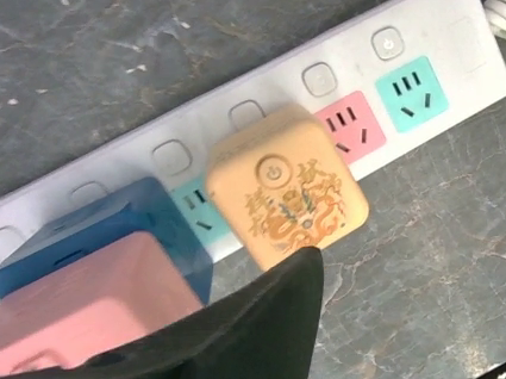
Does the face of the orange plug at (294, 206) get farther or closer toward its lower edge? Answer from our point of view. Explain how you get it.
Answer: Normal (right, down, forward): x=0.05, y=0.24, z=-0.97
Result: farther
